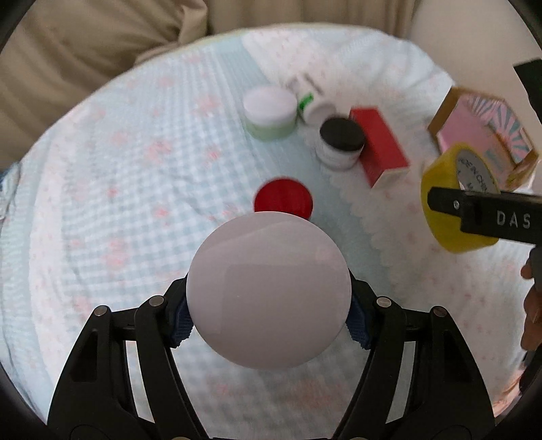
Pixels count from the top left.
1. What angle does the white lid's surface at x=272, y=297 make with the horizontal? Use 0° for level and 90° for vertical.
4 deg
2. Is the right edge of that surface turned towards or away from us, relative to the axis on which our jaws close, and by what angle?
towards by 1 deg
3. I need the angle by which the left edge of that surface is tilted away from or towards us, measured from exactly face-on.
0 deg
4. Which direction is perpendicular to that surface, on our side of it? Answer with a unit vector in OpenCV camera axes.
[0.00, -0.28, -0.96]
